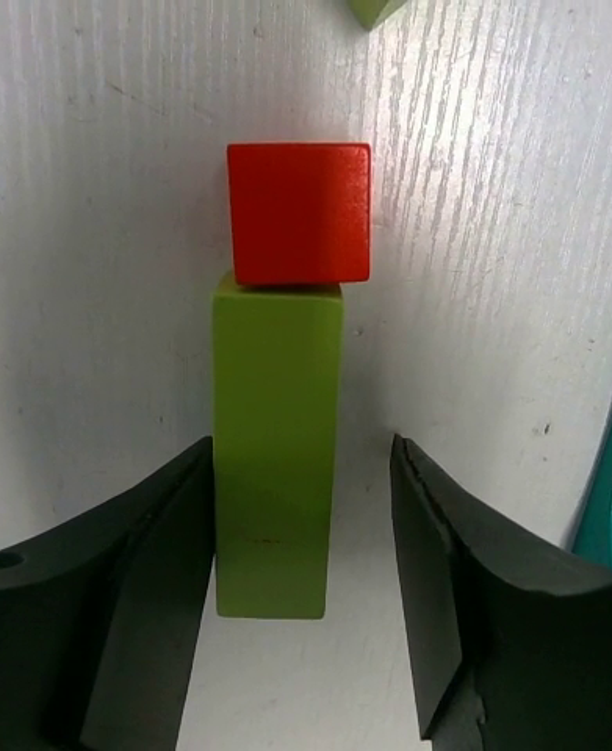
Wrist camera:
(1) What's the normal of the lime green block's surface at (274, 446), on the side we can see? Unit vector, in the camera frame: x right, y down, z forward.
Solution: (-0.01, 0.34, -0.94)
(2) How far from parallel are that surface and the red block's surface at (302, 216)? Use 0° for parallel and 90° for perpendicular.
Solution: 1°.
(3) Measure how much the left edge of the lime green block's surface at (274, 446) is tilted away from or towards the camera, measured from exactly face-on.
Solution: Away by 3°.
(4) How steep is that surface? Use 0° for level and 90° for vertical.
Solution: 0°.
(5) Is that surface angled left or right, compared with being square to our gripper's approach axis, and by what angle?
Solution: Right by 3°.
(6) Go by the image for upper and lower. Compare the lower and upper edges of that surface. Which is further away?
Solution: Lower.
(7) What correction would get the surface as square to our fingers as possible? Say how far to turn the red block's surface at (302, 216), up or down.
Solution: Turn it down by 31°.
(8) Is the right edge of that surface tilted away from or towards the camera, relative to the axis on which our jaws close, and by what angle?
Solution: Away by 3°.
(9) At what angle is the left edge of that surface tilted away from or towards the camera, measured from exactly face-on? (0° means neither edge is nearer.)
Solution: 0°.
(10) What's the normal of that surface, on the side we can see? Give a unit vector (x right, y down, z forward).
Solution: (0.01, 0.33, -0.94)
